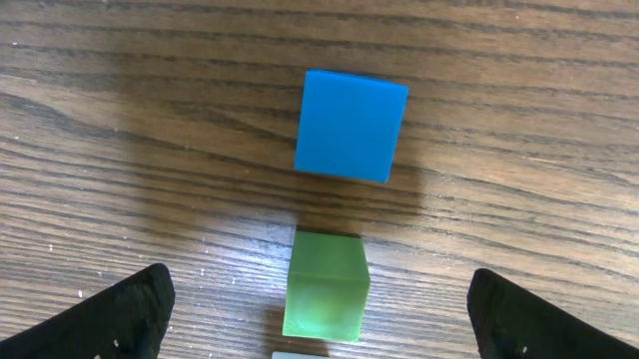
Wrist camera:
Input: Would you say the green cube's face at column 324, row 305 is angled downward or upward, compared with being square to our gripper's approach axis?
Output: up
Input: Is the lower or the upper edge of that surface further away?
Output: lower
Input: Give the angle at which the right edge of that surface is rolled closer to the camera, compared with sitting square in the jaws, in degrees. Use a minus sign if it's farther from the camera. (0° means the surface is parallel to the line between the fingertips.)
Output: 0
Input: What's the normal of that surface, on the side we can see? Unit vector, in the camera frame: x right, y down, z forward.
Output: x=-0.01, y=0.28, z=-0.96
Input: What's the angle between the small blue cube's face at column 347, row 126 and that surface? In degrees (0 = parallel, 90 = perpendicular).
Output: 4°
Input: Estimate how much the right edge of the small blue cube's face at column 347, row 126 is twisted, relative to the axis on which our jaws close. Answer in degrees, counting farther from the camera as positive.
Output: -3
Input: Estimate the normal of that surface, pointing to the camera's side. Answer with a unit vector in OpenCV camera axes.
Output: x=-0.05, y=0.23, z=-0.97
